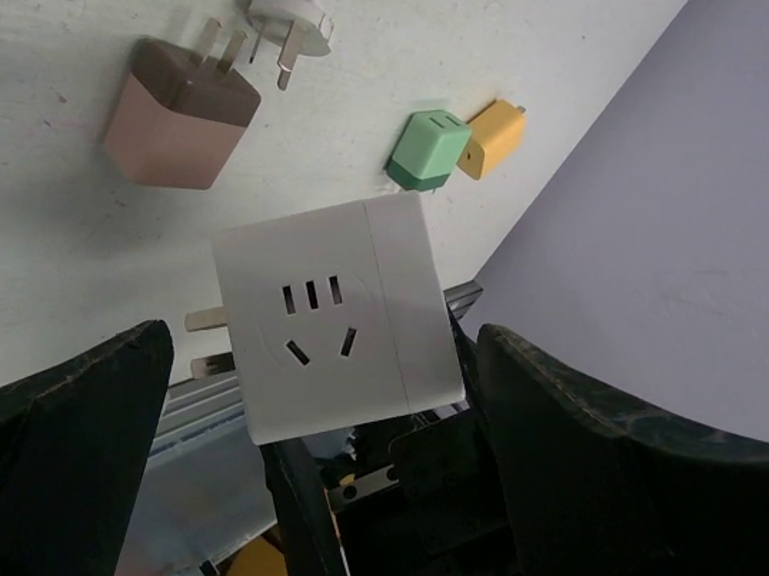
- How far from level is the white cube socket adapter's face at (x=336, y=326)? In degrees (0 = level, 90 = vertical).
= 71 degrees
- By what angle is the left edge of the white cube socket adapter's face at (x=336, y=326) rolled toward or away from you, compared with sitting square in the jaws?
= away from me by 1 degree
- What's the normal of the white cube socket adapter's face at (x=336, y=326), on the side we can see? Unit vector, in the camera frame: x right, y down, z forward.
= (0.05, -0.04, -1.00)
